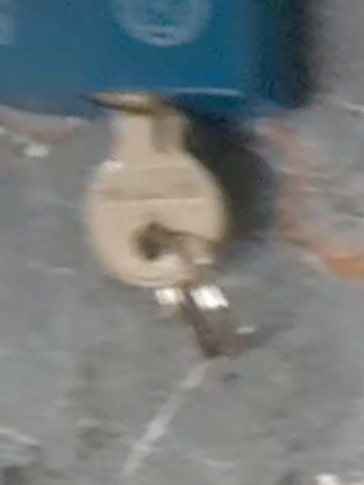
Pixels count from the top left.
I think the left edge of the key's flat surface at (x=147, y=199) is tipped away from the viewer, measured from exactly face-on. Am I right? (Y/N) Y
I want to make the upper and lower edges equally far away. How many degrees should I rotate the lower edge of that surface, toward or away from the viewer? turn it 8 degrees away from the viewer
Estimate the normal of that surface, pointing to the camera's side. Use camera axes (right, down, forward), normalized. (-0.64, -0.08, -0.76)
